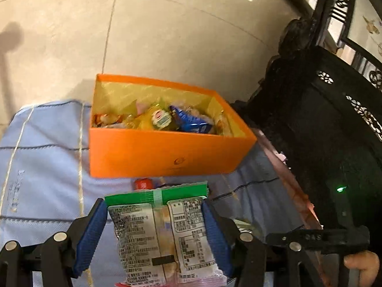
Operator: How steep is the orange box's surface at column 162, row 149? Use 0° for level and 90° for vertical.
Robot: 89°.
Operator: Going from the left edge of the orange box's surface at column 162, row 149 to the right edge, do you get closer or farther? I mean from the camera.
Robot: Farther.
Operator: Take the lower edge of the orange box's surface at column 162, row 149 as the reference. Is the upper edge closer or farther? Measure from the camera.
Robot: Closer.
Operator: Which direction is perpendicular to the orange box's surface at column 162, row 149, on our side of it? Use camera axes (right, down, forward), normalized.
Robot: [0.34, 0.69, -0.64]
